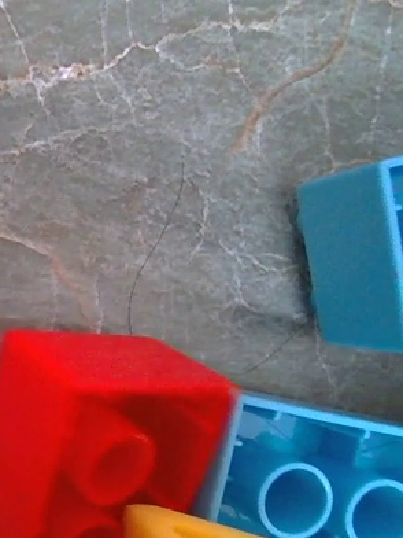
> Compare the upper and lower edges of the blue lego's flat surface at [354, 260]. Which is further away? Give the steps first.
Normal (right, down, forward): [-0.87, 0.17, -0.47]
Result: lower
